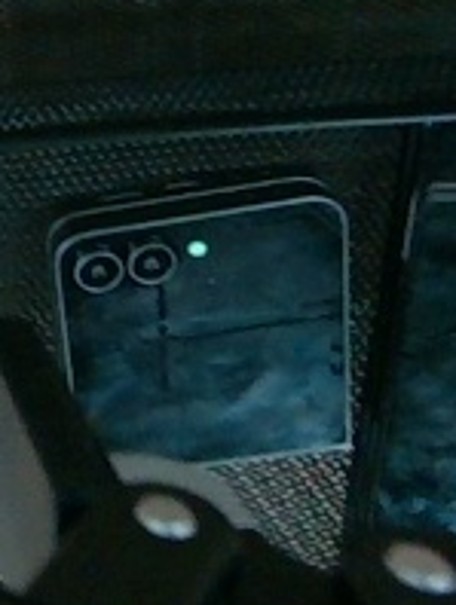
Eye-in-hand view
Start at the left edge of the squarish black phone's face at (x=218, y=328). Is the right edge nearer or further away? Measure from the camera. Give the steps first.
Normal (right, down, forward): (0.30, 0.64, -0.71)
Result: Further away
